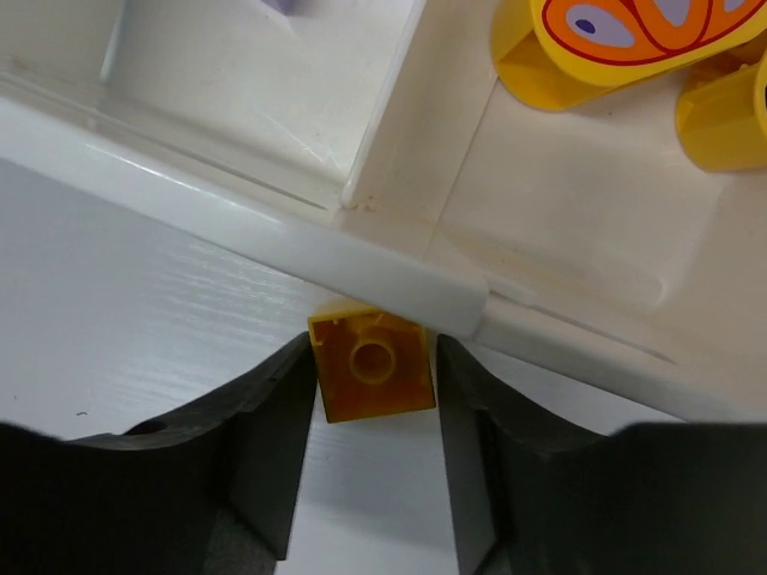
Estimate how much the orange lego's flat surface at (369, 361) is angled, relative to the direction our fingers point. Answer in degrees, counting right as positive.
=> 1
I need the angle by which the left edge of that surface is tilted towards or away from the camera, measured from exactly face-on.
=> 3° away
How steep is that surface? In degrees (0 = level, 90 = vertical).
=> 3°
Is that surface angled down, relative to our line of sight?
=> yep
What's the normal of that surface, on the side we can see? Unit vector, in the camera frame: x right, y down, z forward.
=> [-0.02, 0.13, -0.99]
